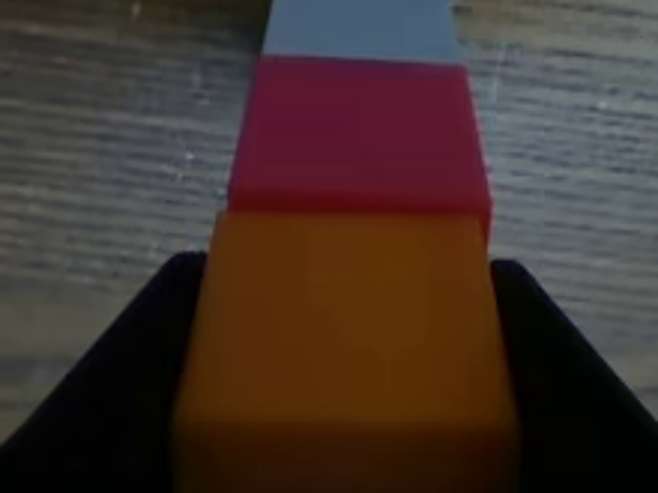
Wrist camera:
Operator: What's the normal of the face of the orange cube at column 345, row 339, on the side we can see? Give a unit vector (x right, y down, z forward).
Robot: x=0.00, y=-0.73, z=-0.69
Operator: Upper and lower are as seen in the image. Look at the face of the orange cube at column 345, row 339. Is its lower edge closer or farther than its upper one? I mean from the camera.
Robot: Closer
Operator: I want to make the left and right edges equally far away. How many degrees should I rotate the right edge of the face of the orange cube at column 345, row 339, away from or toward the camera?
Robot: Turn it 1 deg toward the camera
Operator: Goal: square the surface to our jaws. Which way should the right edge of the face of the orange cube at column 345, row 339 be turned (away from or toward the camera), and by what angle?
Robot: Turn it 1 deg toward the camera
